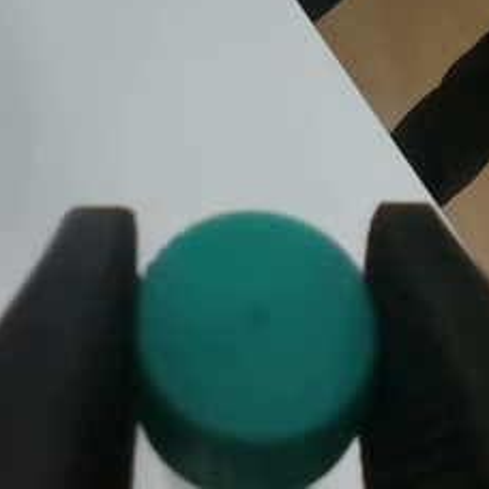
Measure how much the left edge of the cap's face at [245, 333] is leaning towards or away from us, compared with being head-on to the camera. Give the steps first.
Normal (right, down, forward): x=0.05, y=-0.60, z=-0.80
Result: Towards us by 3°.

